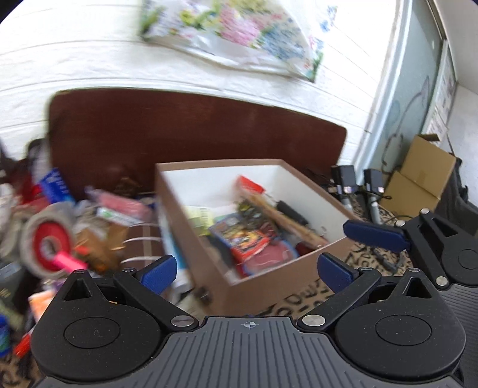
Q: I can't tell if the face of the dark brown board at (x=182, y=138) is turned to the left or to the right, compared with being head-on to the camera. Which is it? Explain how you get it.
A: Normal (right, down, forward): x=0.48, y=0.48, z=-0.73
Result: right
